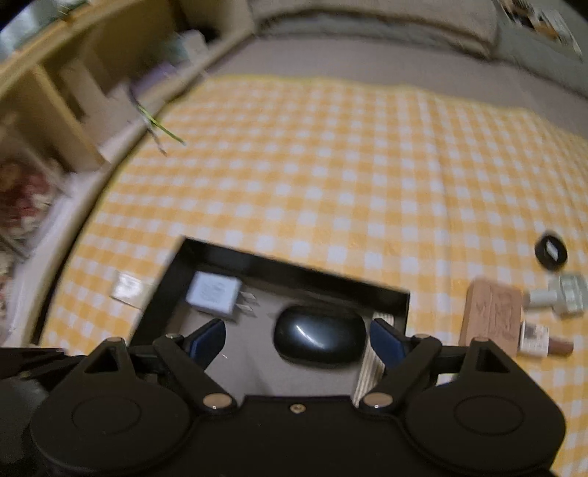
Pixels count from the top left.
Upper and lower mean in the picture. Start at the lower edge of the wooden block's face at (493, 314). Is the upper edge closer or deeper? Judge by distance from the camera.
deeper
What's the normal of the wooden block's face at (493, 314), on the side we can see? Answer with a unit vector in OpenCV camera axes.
(-0.18, -0.52, -0.84)
